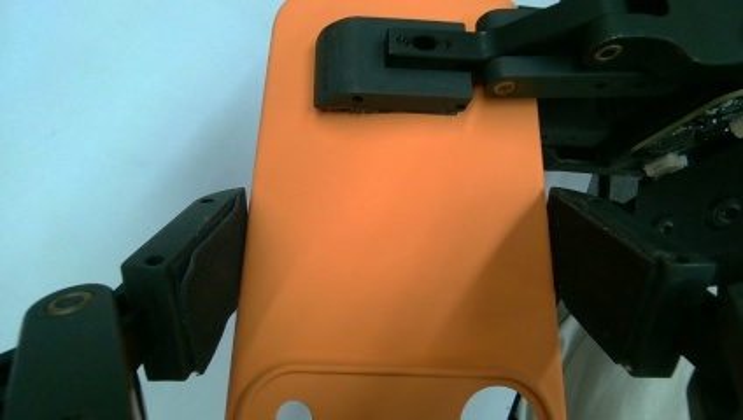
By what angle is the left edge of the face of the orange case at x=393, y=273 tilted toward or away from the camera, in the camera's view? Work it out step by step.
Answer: Normal (right, down, forward): (0.05, -0.20, -0.98)
Result: Toward the camera by 6 degrees
